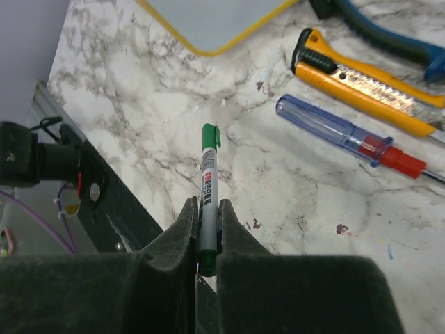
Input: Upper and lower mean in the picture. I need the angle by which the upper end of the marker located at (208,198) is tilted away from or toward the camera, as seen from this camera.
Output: 56° away
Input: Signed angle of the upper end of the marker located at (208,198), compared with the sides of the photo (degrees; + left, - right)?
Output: 0
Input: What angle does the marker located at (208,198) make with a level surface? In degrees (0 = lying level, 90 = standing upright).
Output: 38°
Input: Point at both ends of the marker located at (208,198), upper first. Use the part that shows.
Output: (209,124) and (208,276)
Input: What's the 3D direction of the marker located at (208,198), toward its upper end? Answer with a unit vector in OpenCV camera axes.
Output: x=-0.04, y=-0.54, z=0.84
